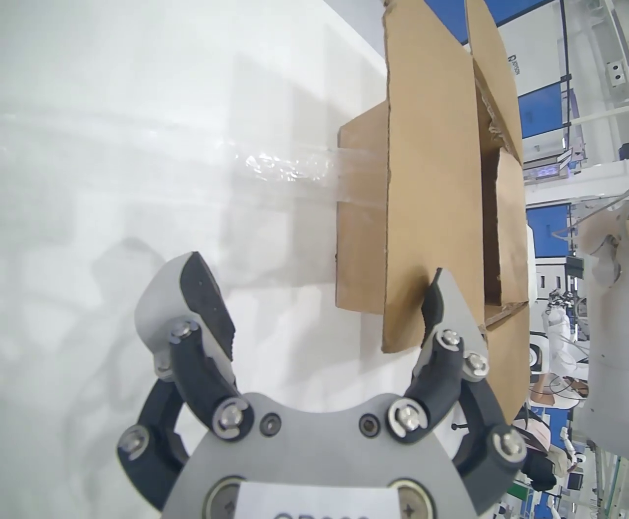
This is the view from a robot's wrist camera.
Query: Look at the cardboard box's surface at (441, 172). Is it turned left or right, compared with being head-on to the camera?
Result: right
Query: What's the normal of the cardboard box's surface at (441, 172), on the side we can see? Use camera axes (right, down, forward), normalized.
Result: (0.57, -0.01, -0.82)
